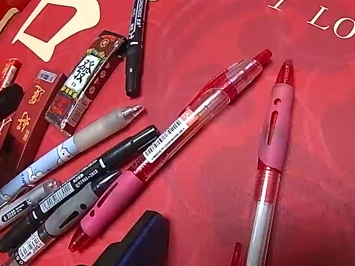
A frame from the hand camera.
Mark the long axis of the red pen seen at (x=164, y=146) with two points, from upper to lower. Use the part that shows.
(x=267, y=48) and (x=73, y=253)

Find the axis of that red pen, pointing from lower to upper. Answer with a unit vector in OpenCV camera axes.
x=0.71, y=-0.71, z=0.05

